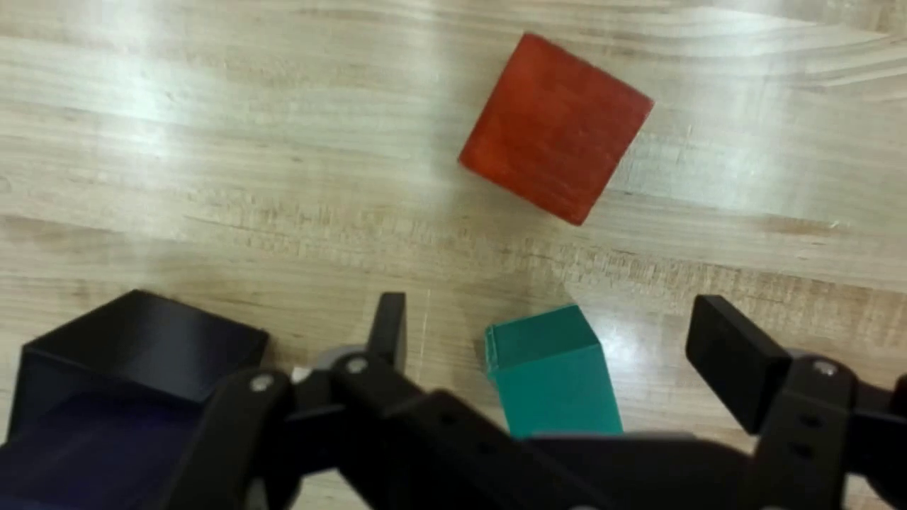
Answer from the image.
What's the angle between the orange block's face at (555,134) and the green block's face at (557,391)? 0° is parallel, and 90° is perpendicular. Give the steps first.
Normal (right, down, forward): (-0.04, 0.26, -0.96)
Other normal: (-0.11, 0.06, -0.99)
Result: 13 deg.

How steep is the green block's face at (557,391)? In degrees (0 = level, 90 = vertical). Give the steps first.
Normal (right, down, forward): (-0.11, 0.06, -0.99)
Up: (-0.04, 0.24, -0.97)
Result: 12 deg.

